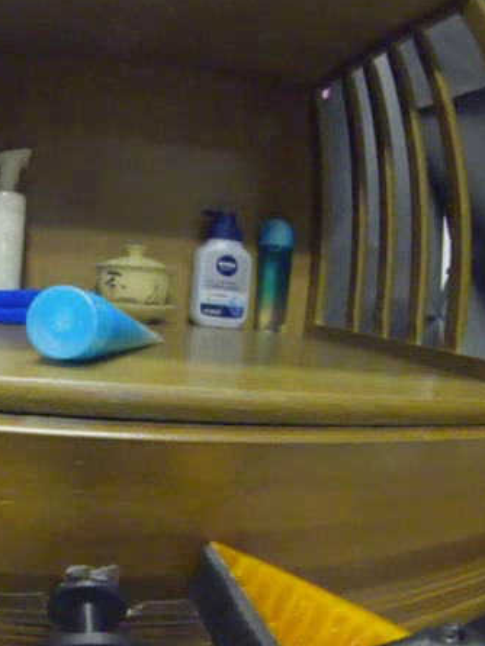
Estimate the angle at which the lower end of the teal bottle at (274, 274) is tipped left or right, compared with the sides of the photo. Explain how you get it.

Ends: lower (269, 331); upper (277, 218)
Result: Left by 4 degrees

